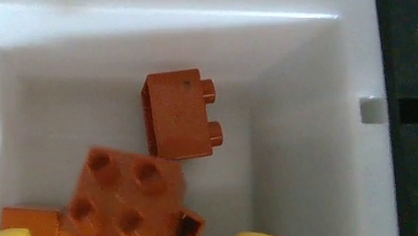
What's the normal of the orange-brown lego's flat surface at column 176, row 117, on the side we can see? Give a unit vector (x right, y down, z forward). [0.14, -0.13, -0.98]
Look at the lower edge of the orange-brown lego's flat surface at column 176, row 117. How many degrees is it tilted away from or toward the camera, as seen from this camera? 7° toward
